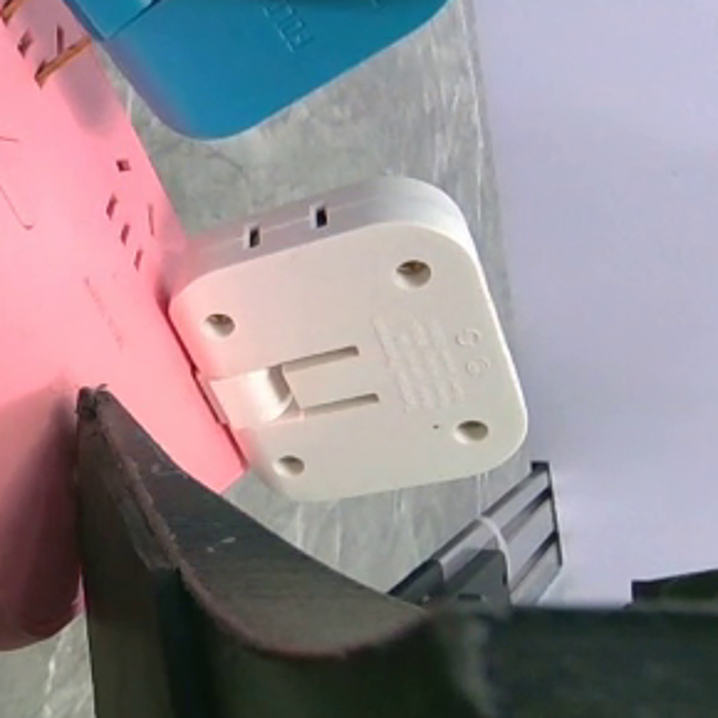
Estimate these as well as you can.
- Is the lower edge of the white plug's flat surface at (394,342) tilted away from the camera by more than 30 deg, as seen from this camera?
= yes
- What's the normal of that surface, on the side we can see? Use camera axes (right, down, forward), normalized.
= [-0.03, 0.66, -0.75]
